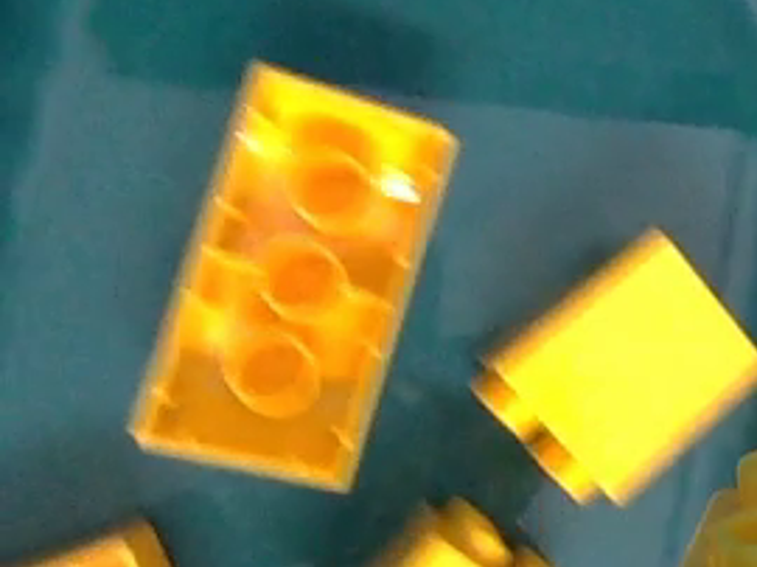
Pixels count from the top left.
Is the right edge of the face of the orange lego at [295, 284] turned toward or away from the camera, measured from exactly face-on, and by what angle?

4° toward the camera

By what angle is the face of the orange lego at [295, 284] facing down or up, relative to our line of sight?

0°

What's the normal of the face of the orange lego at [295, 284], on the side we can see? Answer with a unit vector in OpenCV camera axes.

x=-0.01, y=-0.01, z=-1.00

